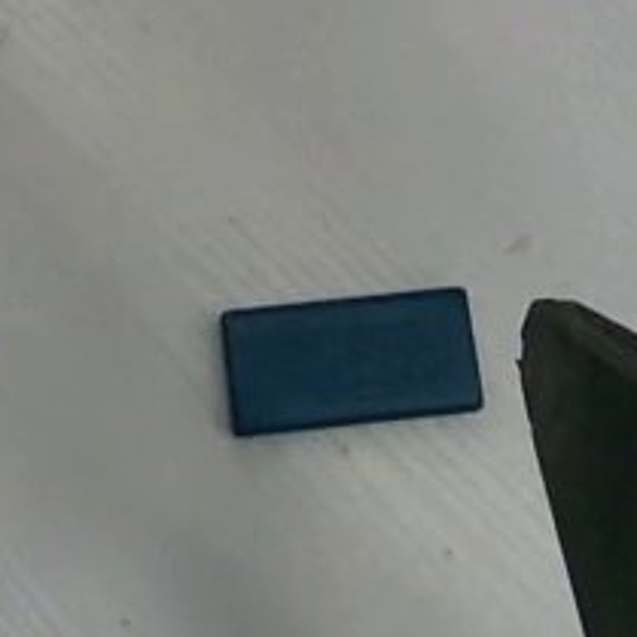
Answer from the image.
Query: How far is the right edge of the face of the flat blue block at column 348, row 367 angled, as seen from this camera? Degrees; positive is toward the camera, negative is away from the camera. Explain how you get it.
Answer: Normal (right, down, forward): (0.11, -0.11, -0.99)
Result: -8
